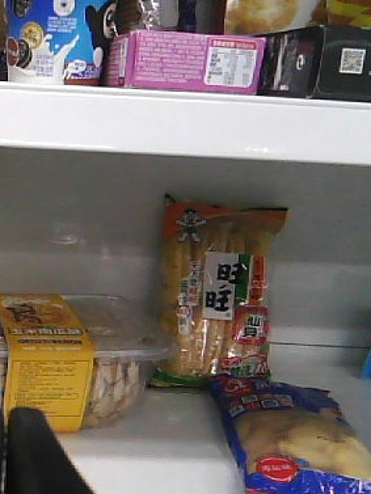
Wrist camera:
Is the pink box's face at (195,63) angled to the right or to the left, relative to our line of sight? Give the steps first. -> Normal (right, down, forward): (0.32, 0.25, -0.91)
Result: To the right
